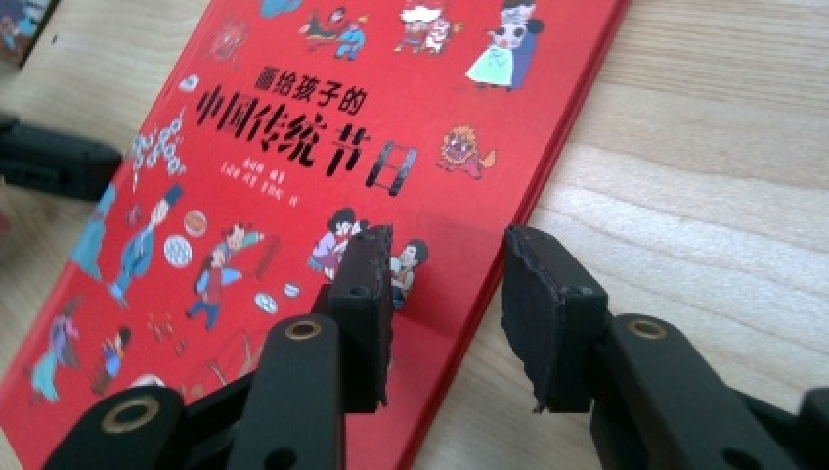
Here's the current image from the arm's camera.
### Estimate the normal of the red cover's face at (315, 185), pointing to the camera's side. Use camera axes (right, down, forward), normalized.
[-0.37, -0.25, -0.89]

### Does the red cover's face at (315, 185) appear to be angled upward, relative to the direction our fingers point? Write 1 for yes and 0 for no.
1

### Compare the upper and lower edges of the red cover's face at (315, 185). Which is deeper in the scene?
Upper.

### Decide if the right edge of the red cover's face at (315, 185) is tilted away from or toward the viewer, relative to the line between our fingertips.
Toward.

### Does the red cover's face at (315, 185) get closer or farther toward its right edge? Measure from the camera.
Closer.

